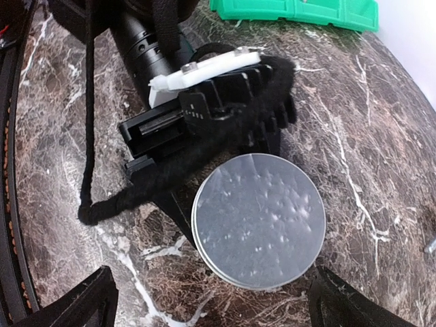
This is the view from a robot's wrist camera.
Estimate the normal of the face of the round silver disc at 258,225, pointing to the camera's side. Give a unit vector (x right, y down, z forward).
(0.10, -0.42, -0.90)
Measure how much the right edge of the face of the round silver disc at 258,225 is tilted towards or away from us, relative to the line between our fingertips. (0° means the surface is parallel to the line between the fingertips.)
Away from us by 5°
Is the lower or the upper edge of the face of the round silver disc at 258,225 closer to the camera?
The lower edge
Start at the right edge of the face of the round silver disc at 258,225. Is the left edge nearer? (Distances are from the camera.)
Yes
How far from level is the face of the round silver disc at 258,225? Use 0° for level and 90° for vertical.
4°
